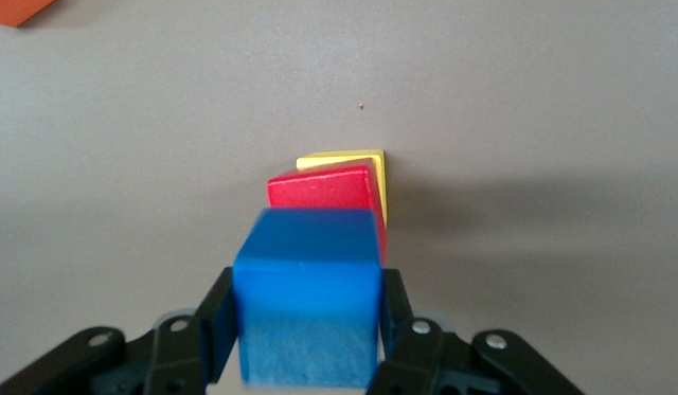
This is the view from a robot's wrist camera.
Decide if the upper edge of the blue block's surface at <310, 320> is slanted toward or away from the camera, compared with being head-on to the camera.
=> toward
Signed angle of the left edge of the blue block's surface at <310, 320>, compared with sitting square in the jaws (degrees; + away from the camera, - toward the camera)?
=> 3
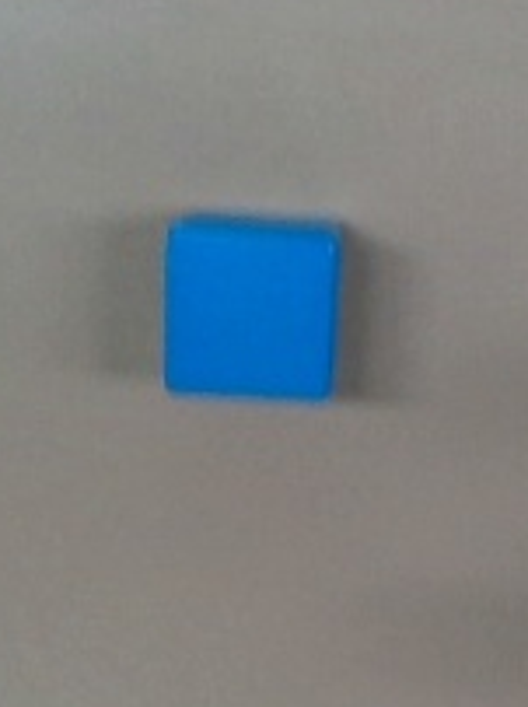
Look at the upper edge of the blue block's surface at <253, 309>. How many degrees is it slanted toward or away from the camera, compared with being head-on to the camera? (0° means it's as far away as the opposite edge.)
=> 10° toward
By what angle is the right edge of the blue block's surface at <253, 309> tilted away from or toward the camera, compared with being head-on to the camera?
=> 4° toward
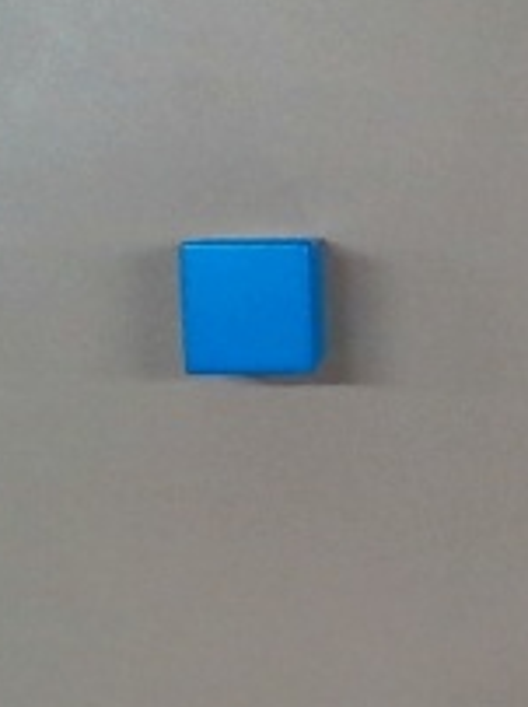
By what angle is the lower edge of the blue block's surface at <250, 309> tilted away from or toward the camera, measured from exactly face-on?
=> 5° away
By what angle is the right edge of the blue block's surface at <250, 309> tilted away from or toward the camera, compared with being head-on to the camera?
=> 7° toward
